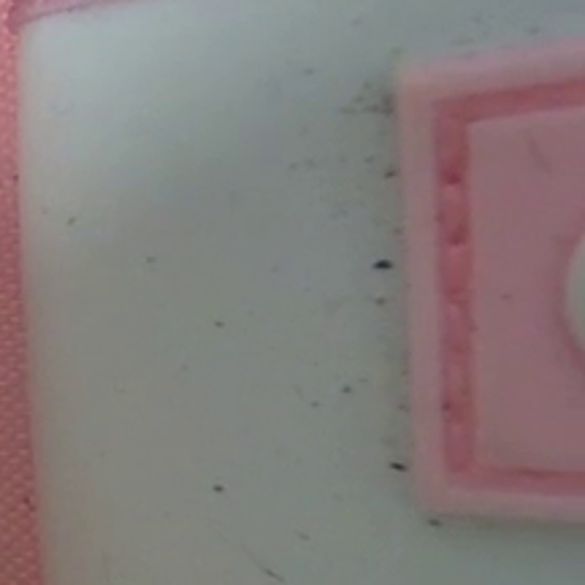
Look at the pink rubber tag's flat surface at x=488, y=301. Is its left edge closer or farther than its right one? farther
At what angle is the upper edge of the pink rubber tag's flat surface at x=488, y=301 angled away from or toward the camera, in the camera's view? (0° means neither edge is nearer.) away from the camera by 1 degree
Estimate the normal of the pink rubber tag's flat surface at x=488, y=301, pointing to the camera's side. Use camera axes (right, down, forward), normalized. [-0.35, -0.03, -0.94]
